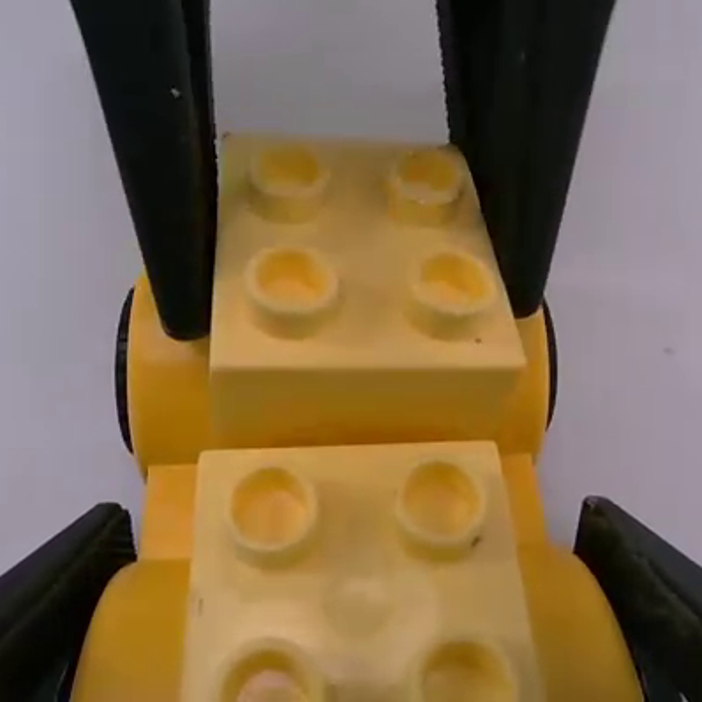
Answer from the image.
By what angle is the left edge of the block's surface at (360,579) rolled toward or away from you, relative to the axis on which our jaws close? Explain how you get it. Normal (right, down, forward): x=0.03, y=-0.52, z=-0.85
Line between the fingertips: x=1.00, y=-0.01, z=-0.01
Result: toward me by 2°
